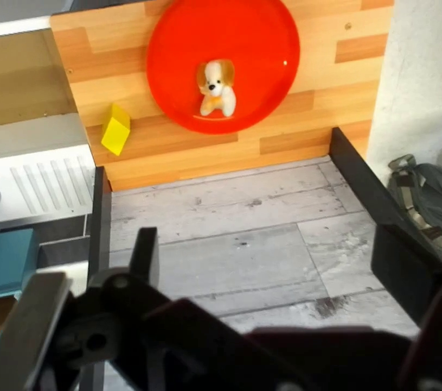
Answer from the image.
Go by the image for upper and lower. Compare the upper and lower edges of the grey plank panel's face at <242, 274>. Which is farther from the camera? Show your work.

Normal (right, down, forward): [-0.11, -0.74, -0.66]
Result: the upper edge

